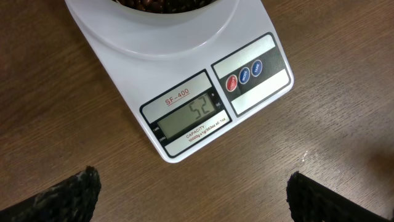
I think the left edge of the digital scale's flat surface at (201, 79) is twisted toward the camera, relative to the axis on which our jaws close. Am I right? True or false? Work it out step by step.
Normal (right, down, forward): x=0.22, y=0.12, z=-0.97
Line between the fingertips: x=1.00, y=0.01, z=0.00
Result: True.
